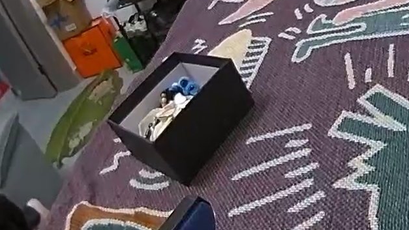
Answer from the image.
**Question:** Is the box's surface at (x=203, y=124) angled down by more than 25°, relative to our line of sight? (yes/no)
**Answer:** No.

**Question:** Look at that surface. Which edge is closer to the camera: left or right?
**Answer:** The left edge.

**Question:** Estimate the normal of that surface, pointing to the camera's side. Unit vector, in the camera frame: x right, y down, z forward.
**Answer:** (0.62, 0.16, -0.77)

